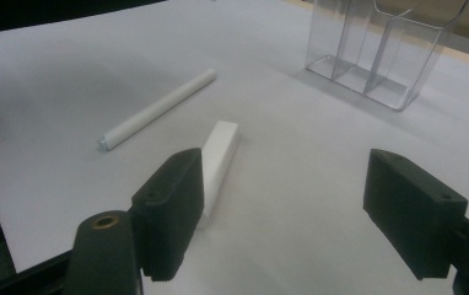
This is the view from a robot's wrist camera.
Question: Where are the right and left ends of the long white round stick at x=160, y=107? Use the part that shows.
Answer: x=215, y=72 and x=99, y=146

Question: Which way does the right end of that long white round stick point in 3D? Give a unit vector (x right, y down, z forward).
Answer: (0.58, -0.58, 0.57)

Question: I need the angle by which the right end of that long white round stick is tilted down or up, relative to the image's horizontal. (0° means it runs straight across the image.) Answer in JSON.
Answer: {"direction": "up", "degrees": 33}

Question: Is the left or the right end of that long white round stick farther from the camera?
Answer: right

